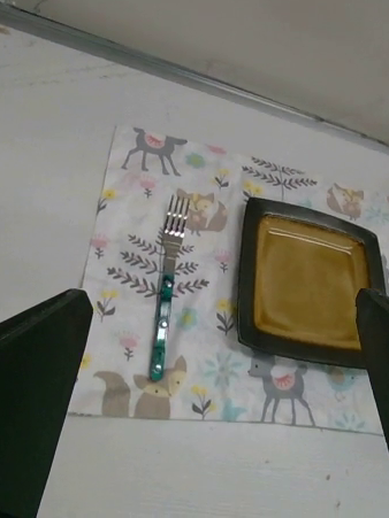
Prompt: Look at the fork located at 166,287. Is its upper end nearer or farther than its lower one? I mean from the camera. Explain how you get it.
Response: Ends: upper 177,197; lower 155,380
Axis, lower to upper (right, down, forward): [0.08, -0.88, 0.46]
Result: Farther.

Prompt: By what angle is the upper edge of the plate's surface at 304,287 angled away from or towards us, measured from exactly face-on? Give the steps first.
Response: Normal (right, down, forward): [0.26, -0.41, -0.87]
Result: 24 degrees away from us.

